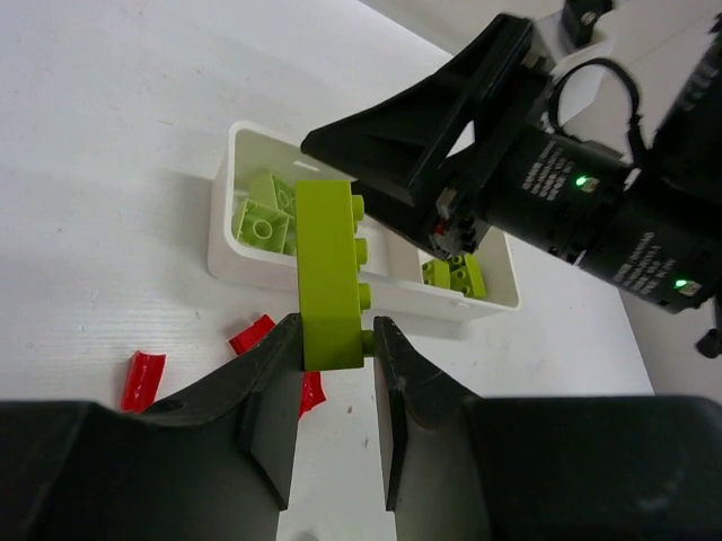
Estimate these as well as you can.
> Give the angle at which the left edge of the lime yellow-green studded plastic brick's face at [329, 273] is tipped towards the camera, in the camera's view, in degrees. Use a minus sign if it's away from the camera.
0
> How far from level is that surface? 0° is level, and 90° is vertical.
35°.
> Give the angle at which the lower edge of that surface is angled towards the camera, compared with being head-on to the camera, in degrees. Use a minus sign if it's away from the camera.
11
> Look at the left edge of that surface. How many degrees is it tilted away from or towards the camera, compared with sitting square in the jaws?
Towards the camera by 5°.
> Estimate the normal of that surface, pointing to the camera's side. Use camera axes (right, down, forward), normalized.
[0.07, -0.20, -0.98]
